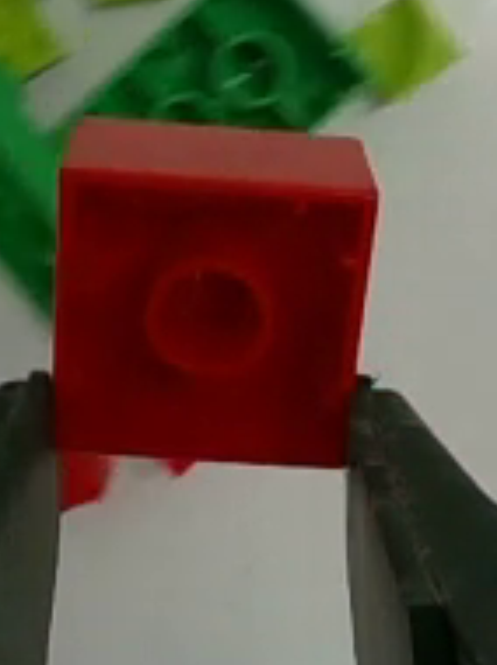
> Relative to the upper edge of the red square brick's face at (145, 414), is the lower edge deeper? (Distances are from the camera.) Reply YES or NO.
YES
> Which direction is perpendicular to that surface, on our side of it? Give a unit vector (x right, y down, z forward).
x=0.02, y=0.39, z=-0.92
